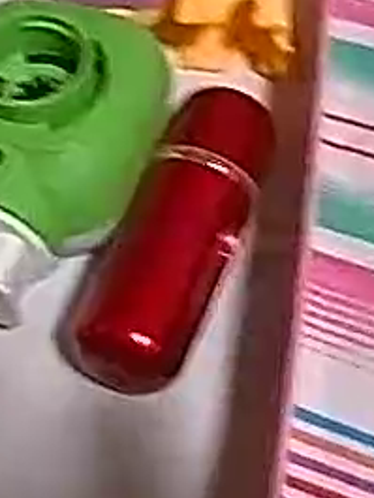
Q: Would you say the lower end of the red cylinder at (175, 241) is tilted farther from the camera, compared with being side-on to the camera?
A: no
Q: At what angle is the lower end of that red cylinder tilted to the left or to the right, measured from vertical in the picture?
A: to the left by 25 degrees
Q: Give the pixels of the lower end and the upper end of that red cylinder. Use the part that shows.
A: (107, 388) and (242, 94)
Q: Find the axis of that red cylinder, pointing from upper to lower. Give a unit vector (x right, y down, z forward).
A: x=-0.38, y=0.84, z=-0.39
